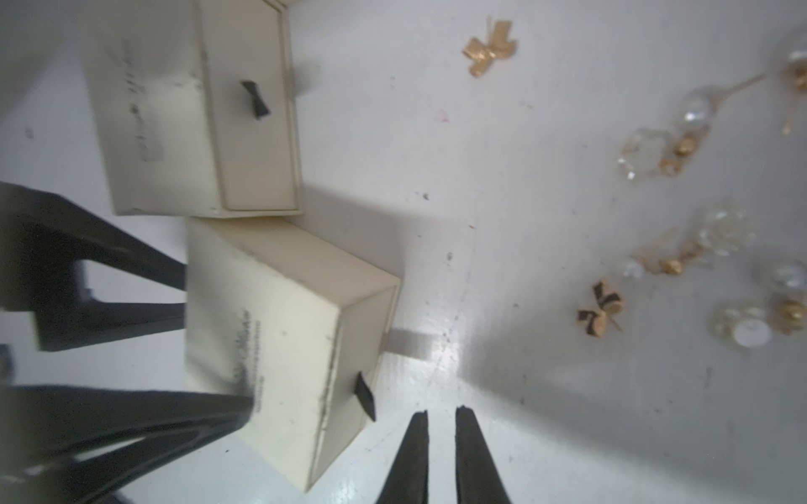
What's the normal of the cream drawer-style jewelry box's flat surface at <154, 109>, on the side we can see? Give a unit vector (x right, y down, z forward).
(-0.40, 0.16, -0.90)

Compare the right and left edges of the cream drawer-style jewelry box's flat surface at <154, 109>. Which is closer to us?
Right

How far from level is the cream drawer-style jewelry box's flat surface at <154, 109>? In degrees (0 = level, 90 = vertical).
2°

